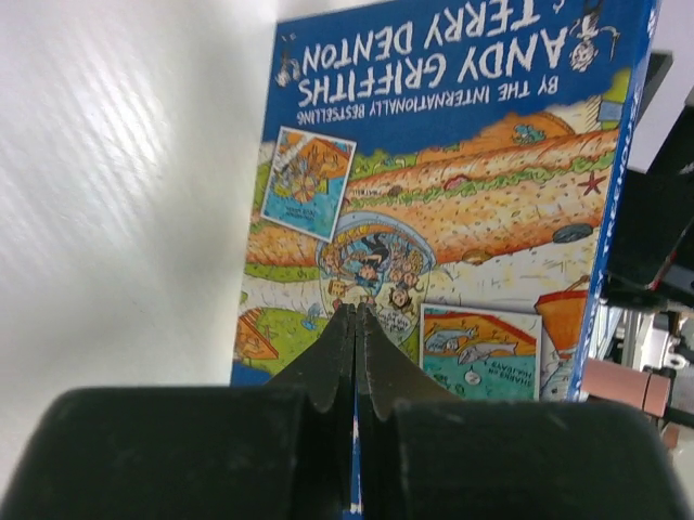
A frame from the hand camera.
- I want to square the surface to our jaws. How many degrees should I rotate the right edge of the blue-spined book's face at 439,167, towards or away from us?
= Turn it 27° away from us.
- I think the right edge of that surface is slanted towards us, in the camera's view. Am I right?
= Yes.
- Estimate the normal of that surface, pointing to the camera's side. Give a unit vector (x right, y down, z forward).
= [-0.49, 0.02, -0.87]
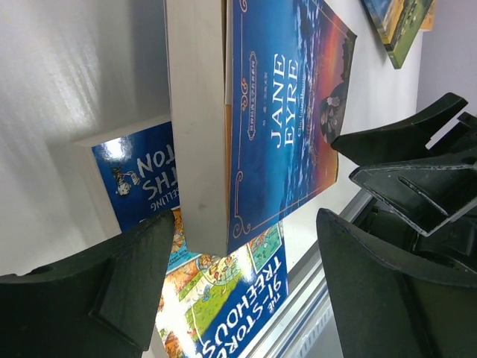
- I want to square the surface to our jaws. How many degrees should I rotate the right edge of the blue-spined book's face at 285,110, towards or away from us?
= Turn it 60° towards us.
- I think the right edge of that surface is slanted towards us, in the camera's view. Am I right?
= No.
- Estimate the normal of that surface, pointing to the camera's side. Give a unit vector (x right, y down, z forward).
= [0.85, 0.13, -0.52]
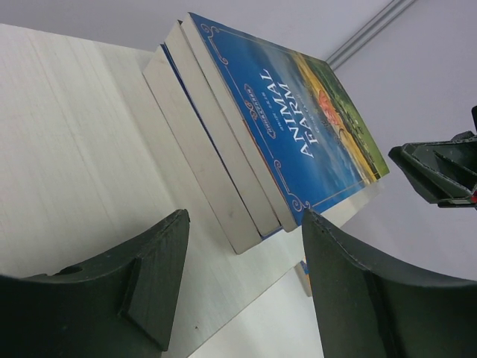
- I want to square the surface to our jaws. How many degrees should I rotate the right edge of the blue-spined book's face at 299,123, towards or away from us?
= Turn it 41° towards us.
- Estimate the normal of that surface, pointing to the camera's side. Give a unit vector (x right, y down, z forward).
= [0.64, -0.43, -0.64]
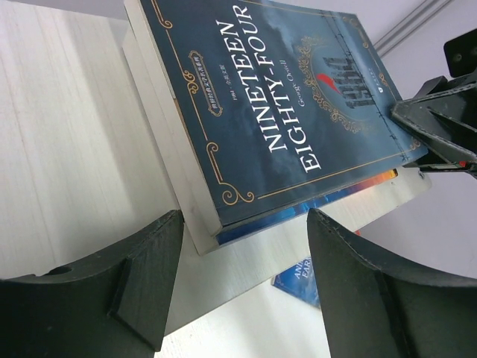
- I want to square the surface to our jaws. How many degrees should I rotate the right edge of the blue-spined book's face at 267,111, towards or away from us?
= Turn it 32° towards us.
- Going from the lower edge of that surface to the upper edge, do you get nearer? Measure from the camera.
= No.
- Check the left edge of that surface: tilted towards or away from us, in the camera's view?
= Towards us.
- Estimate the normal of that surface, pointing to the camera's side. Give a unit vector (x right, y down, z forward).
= [0.50, -0.33, -0.80]
